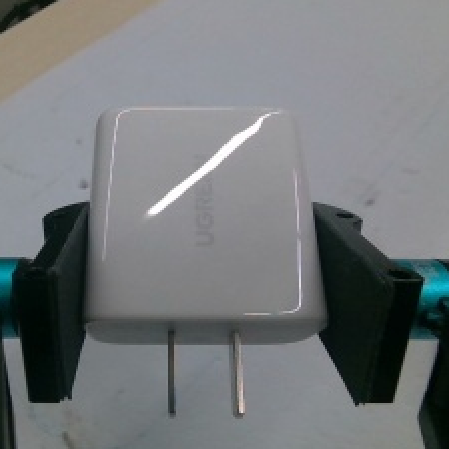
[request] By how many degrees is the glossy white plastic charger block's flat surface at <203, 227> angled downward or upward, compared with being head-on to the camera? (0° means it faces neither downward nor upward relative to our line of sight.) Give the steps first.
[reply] Normal (right, down, forward): [0.11, -0.41, -0.90]
Result: Up by 24°.
